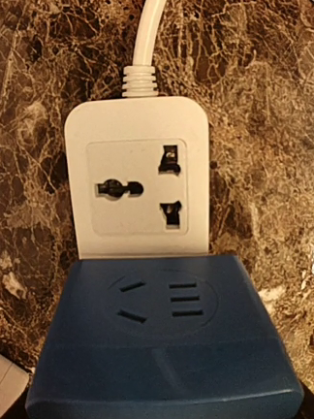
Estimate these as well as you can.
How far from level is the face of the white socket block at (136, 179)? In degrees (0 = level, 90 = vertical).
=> 3 degrees
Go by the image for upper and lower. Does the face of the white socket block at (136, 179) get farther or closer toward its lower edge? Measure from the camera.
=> Farther
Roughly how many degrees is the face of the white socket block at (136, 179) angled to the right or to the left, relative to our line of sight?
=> 5 degrees left
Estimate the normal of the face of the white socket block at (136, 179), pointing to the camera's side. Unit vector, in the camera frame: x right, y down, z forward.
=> [-0.03, 0.30, -0.95]
